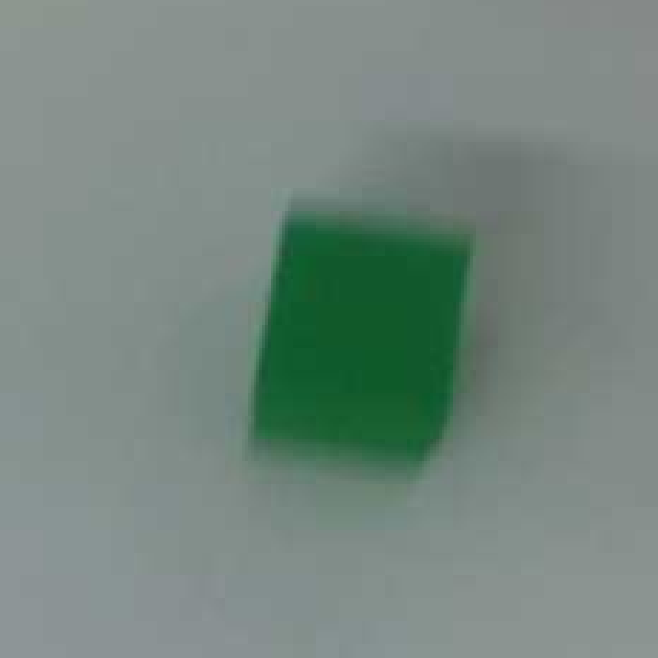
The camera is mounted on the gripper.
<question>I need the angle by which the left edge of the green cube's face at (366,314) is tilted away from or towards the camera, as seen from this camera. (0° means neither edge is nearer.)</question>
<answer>Towards by 8°</answer>
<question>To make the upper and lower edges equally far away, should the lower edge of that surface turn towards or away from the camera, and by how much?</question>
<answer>Turn it away from the camera by 17°</answer>
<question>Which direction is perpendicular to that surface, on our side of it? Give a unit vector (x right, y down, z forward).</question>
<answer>x=0.10, y=-0.27, z=-0.96</answer>
